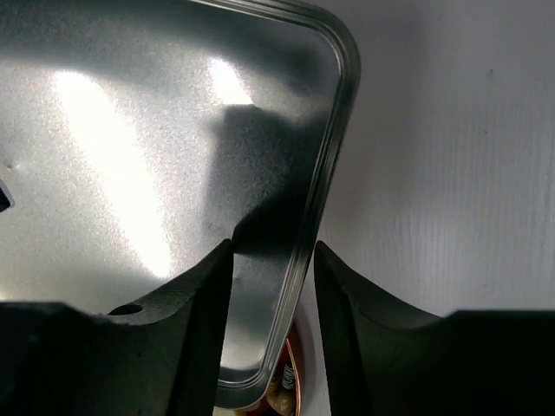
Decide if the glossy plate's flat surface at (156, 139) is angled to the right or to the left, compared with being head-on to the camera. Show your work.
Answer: Normal (right, down, forward): (-0.14, 0.36, -0.92)
Result: To the left.
